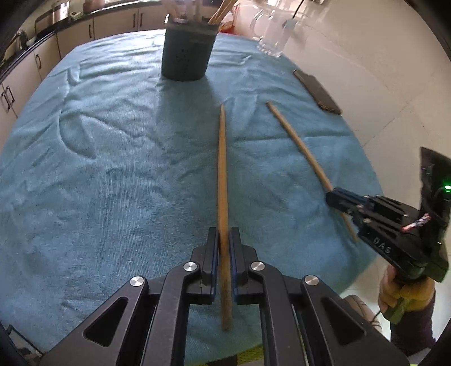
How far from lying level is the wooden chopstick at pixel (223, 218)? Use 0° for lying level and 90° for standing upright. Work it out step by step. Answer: Ends: upper (221, 104); lower (226, 330)
Axis, lower to upper (right, down, forward): [-0.03, -0.85, 0.53]
Up: [0.25, -0.45, -0.86]
Result: 5°.
